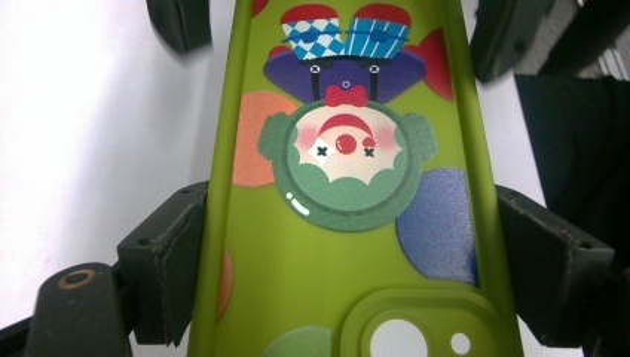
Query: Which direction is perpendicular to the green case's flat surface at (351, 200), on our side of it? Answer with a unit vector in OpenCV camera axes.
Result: [-0.04, -0.34, -0.94]
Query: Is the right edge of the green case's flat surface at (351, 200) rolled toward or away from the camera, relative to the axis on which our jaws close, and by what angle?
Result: 3° toward
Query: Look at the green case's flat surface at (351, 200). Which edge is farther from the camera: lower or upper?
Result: Upper
